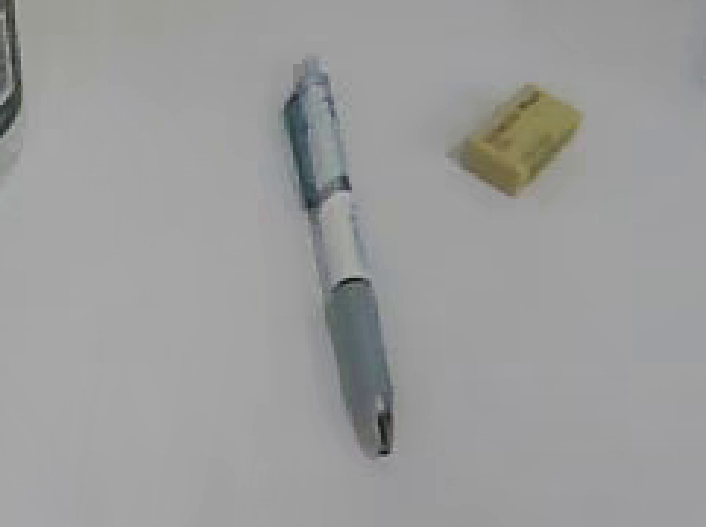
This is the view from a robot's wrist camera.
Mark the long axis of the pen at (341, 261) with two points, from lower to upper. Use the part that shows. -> (382, 455) and (299, 61)
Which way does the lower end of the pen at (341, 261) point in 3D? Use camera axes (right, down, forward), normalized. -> (0.18, 0.77, -0.61)
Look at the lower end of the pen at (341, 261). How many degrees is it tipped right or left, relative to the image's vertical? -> 12 degrees right
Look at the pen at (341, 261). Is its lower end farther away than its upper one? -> No
